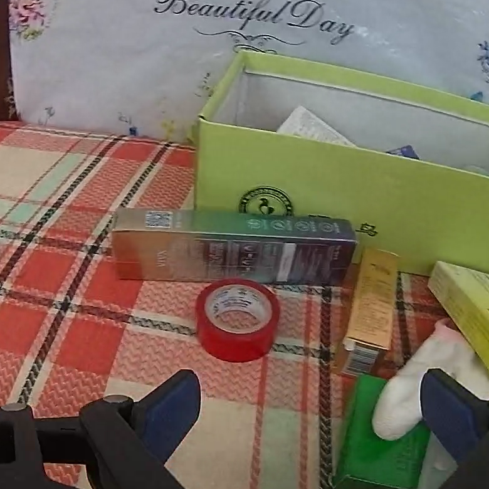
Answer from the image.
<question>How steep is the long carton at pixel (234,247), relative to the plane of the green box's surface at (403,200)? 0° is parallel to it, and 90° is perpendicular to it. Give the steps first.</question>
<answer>Ends: right (357,254); left (111,242)
Axis, left to right (right, down, forward): [0.99, 0.05, 0.13]
Other normal: [-0.15, 0.65, -0.74]
Result: 12 degrees</answer>
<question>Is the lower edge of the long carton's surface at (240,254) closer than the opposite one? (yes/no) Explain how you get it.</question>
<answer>Normal (right, down, forward): [0.07, 0.61, -0.79]
Result: no</answer>
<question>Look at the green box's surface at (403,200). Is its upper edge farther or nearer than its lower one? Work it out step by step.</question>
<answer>Normal (right, down, forward): [-0.15, 0.65, -0.74]
Result: nearer</answer>
